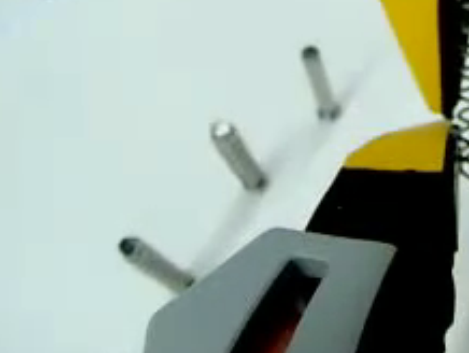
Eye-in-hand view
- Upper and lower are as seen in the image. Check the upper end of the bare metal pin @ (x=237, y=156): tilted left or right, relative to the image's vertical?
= Left.
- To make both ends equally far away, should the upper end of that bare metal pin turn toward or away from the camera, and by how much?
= Turn it away from the camera by 52°.
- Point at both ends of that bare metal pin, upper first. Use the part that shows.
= (x=215, y=122) and (x=260, y=190)
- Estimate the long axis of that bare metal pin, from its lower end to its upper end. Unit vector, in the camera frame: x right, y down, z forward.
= (-0.35, -0.49, -0.80)
